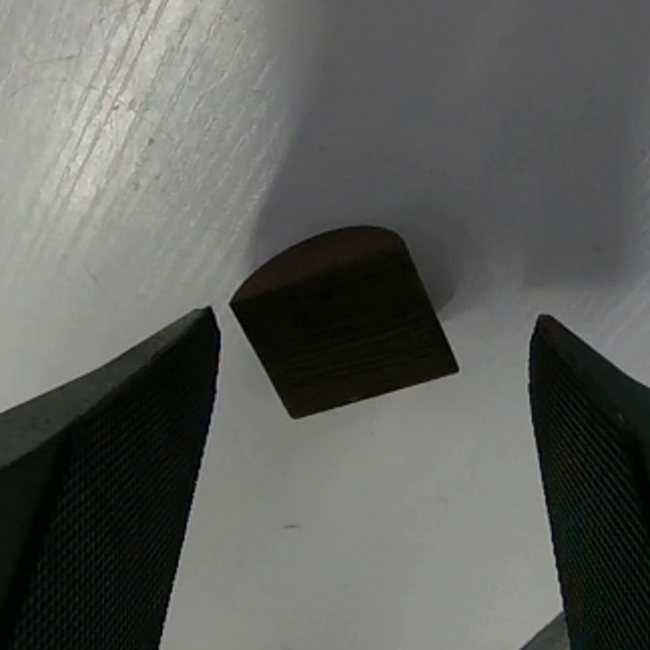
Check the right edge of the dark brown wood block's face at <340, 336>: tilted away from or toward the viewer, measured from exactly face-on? toward the viewer
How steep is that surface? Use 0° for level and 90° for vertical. 3 degrees
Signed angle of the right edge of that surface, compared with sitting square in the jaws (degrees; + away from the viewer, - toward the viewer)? -3
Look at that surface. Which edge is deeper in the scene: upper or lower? the lower edge
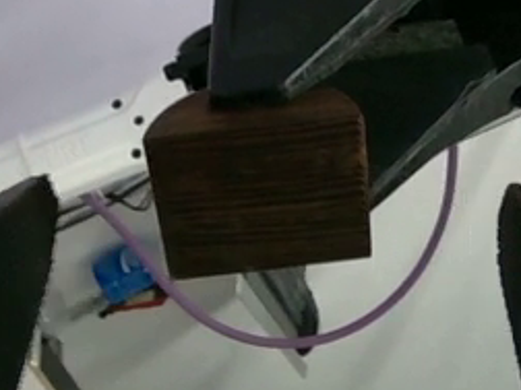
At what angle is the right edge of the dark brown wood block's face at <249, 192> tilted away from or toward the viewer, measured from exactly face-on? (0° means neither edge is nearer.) toward the viewer by 2 degrees
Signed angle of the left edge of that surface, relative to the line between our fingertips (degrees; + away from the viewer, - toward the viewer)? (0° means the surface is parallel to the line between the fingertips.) -2
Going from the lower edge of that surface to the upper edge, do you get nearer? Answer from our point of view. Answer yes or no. yes
